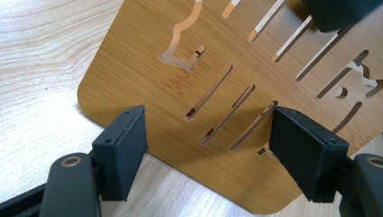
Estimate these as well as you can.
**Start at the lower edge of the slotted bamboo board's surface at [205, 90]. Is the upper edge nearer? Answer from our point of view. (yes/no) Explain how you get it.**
Normal (right, down, forward): [0.01, 0.33, -0.94]
Result: yes

